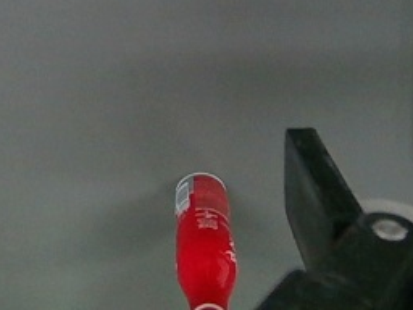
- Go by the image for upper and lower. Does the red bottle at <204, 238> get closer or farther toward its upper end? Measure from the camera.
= Farther.
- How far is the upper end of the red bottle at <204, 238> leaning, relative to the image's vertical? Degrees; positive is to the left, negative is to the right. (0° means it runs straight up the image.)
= 3
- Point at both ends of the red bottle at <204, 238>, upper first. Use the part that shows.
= <201, 173> and <208, 309>
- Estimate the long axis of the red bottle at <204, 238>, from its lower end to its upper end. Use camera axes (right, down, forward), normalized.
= (-0.03, -0.54, 0.84)
